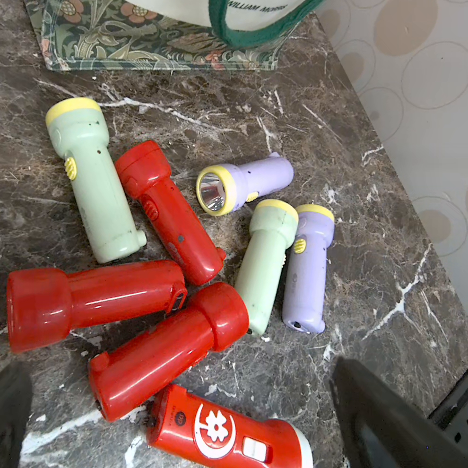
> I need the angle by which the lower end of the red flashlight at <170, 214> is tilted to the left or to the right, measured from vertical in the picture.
32 degrees right
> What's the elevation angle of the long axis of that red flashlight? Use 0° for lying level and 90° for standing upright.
4 degrees
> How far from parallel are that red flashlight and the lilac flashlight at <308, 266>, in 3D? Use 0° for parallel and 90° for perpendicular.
60 degrees
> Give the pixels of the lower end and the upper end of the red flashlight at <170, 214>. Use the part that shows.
<211, 279> and <130, 149>
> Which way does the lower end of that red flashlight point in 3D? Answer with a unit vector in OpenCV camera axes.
(0.54, 0.82, 0.18)
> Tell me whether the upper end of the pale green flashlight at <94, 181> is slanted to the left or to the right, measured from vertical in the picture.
left
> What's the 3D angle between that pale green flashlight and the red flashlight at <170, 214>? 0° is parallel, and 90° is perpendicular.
16 degrees
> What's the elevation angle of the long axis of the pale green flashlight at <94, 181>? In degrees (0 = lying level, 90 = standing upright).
7 degrees
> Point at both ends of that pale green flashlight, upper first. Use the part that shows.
<70, 98> and <117, 259>
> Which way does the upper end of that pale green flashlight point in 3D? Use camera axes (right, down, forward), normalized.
(-0.33, -0.94, -0.03)
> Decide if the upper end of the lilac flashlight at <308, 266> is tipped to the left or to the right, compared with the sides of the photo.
right
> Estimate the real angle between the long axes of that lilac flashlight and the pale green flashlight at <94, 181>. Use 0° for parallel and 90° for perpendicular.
44 degrees
